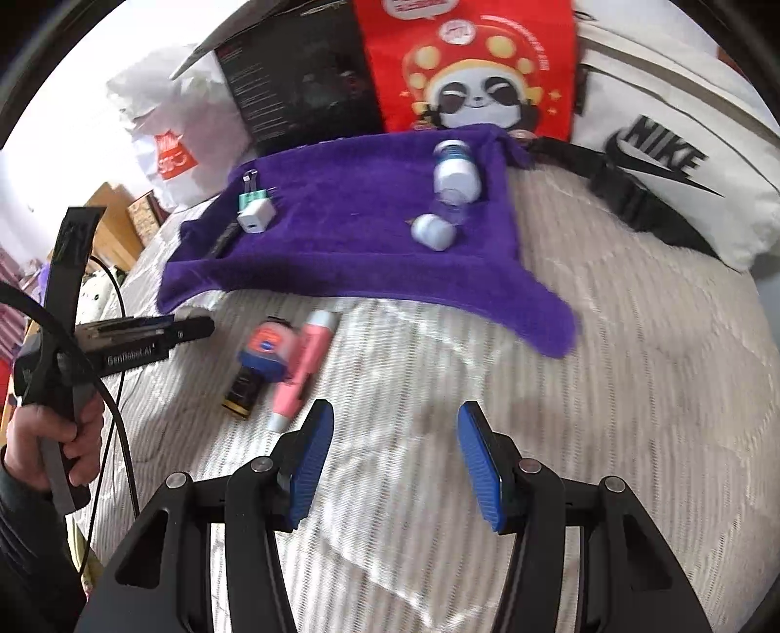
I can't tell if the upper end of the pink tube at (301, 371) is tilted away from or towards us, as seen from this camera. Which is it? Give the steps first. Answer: Ends: upper (329, 310); lower (276, 433)
Axis, lower to upper (right, down, forward): (0.31, -0.83, 0.46)
Result: away from us
